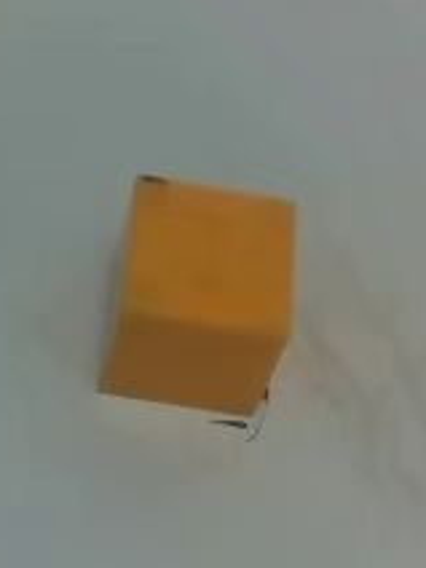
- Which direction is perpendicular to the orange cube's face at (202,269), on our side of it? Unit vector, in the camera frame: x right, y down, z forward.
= (0.13, -0.55, -0.82)
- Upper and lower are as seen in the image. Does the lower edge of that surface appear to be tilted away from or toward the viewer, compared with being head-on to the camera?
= Toward
